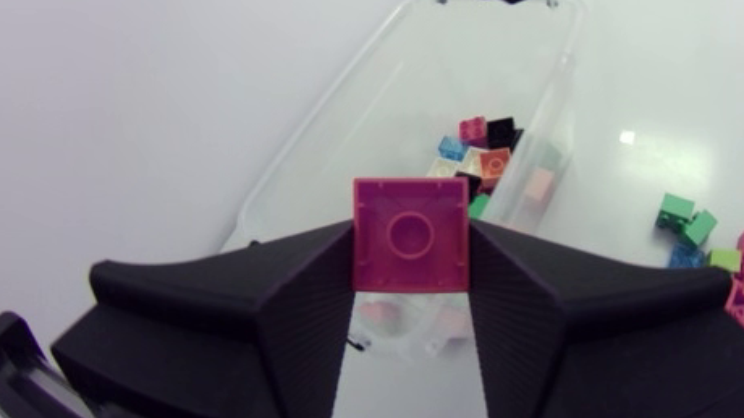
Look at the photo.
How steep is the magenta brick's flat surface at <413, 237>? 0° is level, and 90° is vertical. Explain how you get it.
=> Normal (right, down, forward): [-0.16, -0.08, -0.98]
Up: [-0.49, -0.43, -0.76]
Result: 31 degrees
